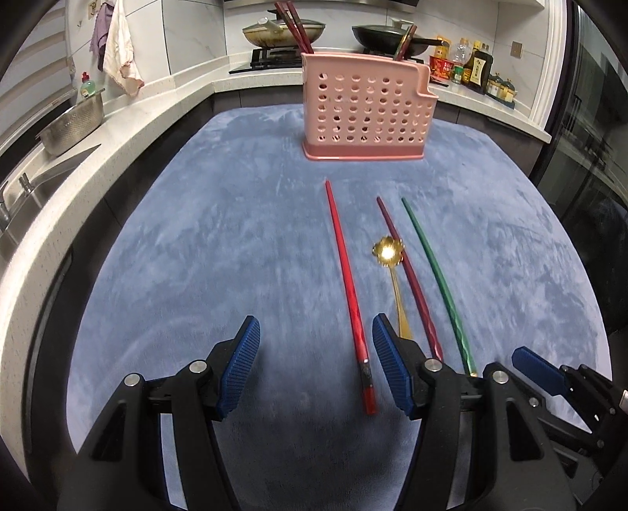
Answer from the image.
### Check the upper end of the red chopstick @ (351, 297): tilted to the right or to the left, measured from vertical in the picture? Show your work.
Ends: upper (326, 180); lower (371, 414)
Result: To the left.

